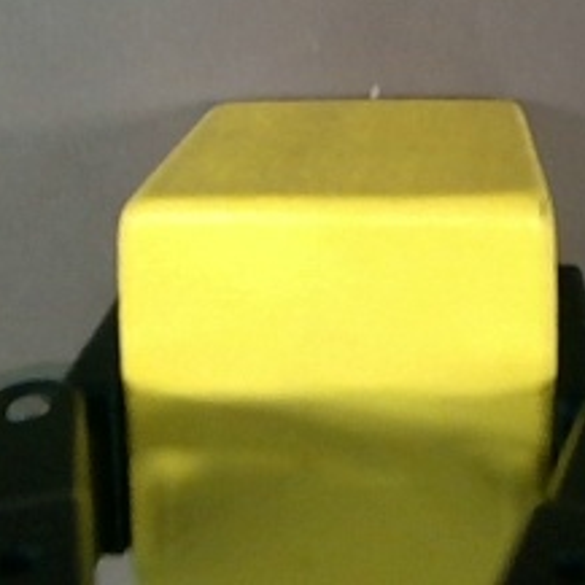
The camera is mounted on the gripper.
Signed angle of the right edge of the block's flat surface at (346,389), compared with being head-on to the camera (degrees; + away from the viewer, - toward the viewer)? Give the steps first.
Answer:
Normal (right, down, forward): x=-0.14, y=0.39, z=-0.91
Result: -6
